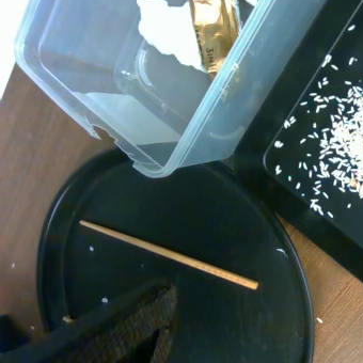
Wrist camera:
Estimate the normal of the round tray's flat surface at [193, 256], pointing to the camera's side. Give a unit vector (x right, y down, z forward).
x=-0.65, y=0.11, z=-0.75
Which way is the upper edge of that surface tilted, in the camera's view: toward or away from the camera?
Toward the camera
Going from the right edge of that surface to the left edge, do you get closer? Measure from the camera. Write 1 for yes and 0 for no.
0
